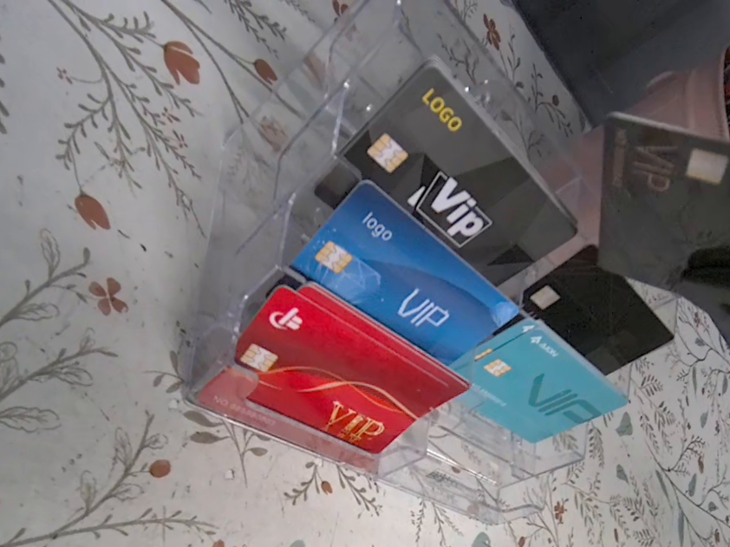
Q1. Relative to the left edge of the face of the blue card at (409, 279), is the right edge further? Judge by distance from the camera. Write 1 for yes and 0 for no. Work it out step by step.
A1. Normal (right, down, forward): (0.14, 0.68, -0.72)
Result: 1

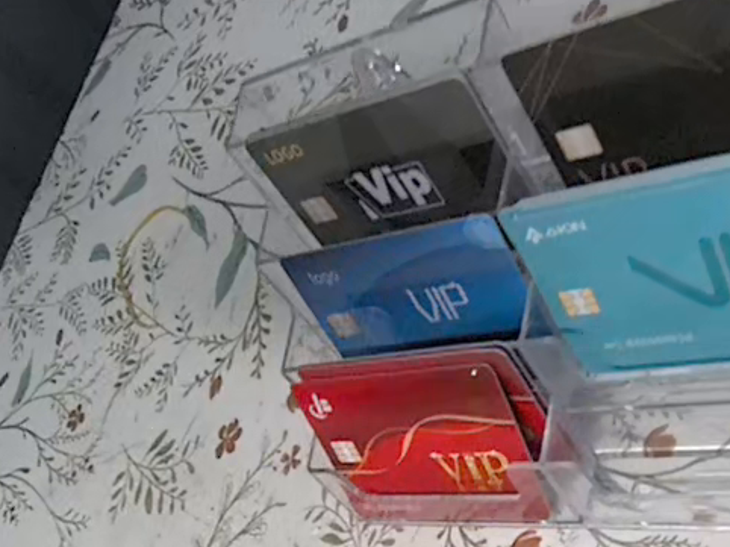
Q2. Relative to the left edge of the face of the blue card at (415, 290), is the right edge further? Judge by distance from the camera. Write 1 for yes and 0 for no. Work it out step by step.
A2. Normal (right, down, forward): (-0.46, 0.63, -0.62)
Result: 0

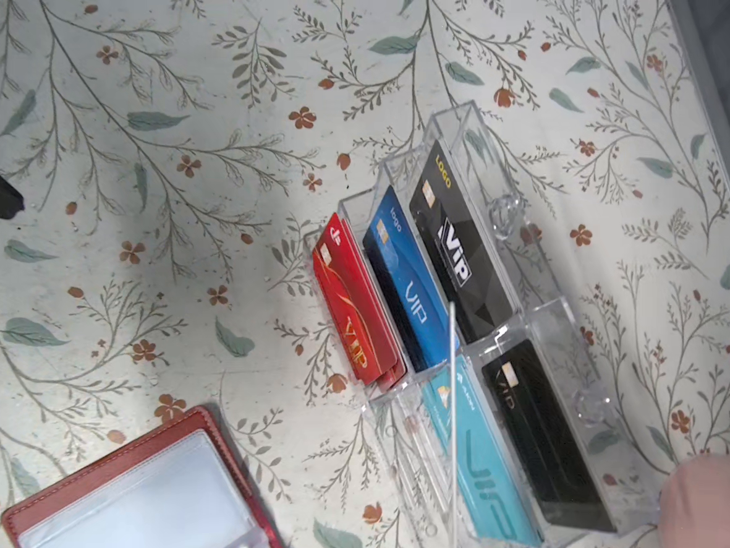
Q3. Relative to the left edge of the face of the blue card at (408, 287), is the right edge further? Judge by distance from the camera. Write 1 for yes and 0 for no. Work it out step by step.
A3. Normal (right, down, forward): (-0.89, 0.18, -0.42)
Result: 0

